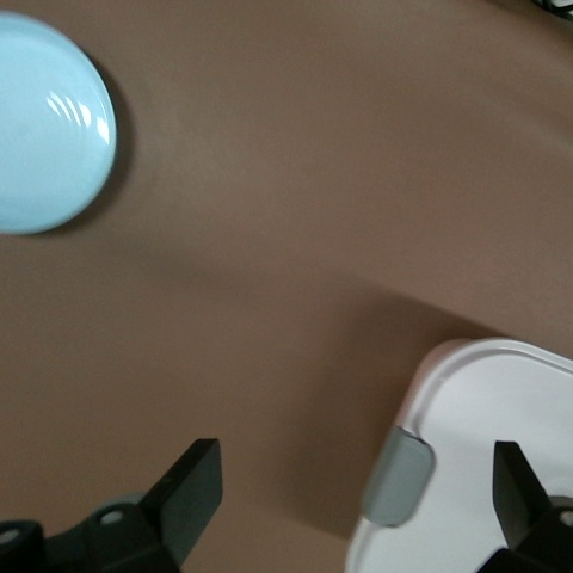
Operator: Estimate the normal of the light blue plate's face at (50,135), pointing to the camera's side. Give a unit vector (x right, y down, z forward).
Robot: x=-0.18, y=0.08, z=-0.98
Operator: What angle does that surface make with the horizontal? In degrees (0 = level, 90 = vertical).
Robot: 2 degrees
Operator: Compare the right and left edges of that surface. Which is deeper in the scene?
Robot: the left edge
